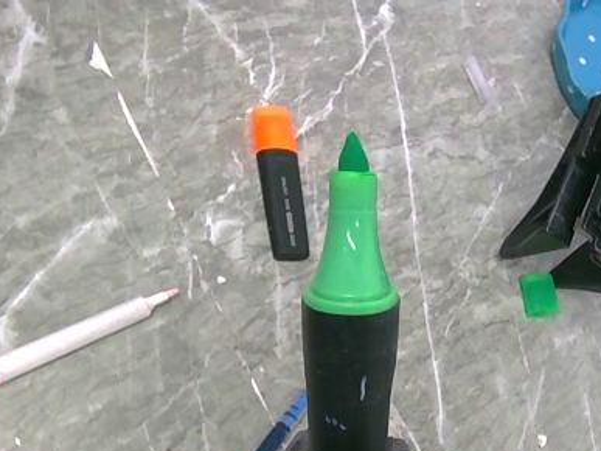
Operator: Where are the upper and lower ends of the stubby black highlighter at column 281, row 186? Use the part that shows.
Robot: column 271, row 105 and column 291, row 261
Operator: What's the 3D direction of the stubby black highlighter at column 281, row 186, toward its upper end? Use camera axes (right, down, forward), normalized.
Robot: [-0.11, -0.91, 0.41]
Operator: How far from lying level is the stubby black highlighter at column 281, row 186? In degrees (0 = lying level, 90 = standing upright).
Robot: 4 degrees.
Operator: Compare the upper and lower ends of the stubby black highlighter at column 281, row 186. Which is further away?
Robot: The upper end.
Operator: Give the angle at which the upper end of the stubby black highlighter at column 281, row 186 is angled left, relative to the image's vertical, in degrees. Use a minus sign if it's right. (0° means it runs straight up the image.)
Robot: 7
